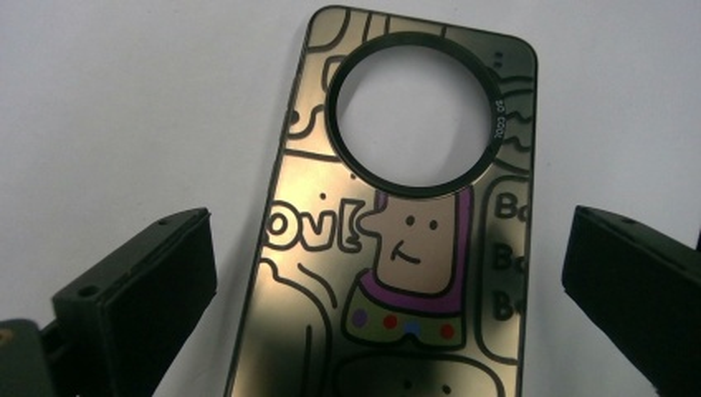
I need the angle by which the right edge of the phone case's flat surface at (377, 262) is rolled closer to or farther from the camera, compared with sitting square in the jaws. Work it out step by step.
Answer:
Normal (right, down, forward): x=0.02, y=-0.21, z=-0.98
Line between the fingertips: x=1.00, y=0.00, z=0.00
Result: farther by 1 deg
